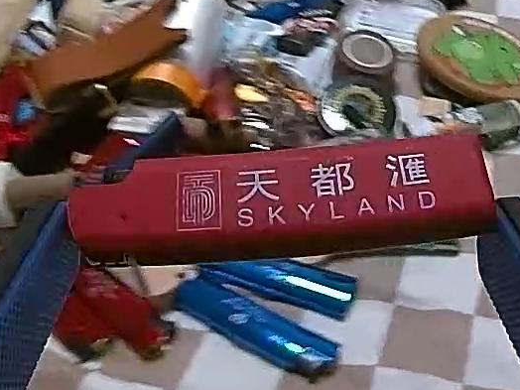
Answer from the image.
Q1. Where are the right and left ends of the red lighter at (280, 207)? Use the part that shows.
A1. (492, 177) and (66, 222)

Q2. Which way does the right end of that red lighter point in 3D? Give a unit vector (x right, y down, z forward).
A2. x=0.99, y=-0.10, z=-0.02

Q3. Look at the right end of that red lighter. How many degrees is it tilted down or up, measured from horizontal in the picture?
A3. 6° up

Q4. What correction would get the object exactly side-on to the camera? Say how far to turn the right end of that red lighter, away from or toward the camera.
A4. 0°

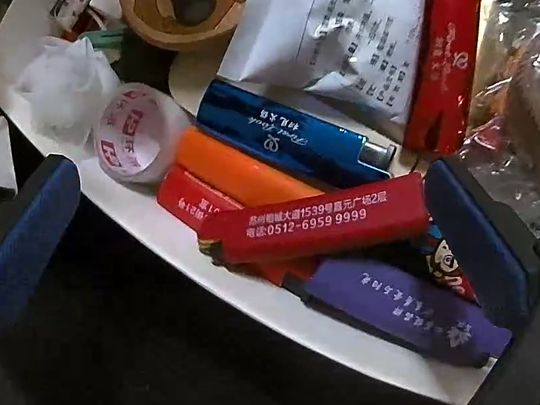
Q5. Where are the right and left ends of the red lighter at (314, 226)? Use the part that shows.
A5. (427, 200) and (198, 242)

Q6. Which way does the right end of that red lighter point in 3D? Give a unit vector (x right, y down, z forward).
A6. x=0.90, y=-0.17, z=-0.39

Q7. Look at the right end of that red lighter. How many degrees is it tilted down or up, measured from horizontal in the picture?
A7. 10° up

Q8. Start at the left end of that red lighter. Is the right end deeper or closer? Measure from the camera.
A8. Closer

